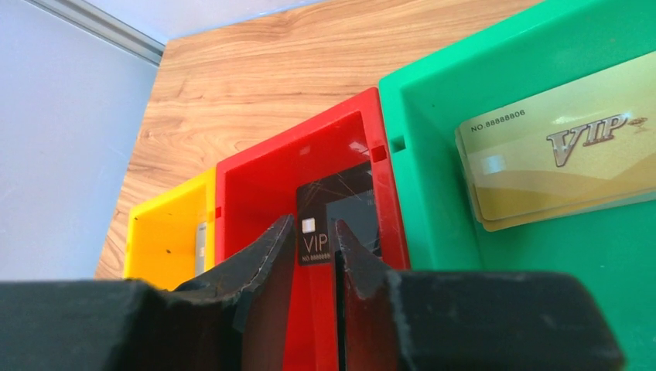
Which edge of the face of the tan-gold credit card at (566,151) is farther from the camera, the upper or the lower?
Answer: Upper.
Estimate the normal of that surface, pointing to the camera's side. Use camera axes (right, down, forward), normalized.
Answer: (-0.59, -0.19, -0.79)
